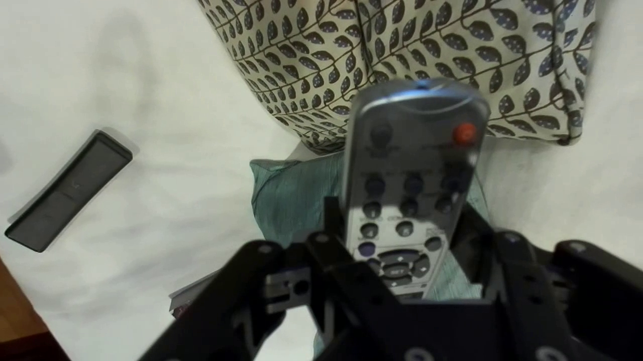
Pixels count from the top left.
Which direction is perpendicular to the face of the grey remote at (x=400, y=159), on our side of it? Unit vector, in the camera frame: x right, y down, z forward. [0.07, 0.55, -0.83]
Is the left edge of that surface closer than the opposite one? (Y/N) Y
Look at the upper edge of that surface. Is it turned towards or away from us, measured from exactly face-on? towards
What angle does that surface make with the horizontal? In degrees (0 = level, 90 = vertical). 10 degrees
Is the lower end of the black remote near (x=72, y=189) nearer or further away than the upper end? further away
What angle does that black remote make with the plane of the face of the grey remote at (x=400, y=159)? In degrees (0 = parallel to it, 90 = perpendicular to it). 12 degrees
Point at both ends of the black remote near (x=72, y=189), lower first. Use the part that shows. (x=23, y=245) and (x=115, y=140)
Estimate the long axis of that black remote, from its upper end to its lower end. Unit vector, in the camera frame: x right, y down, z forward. [-0.70, 0.70, 0.14]
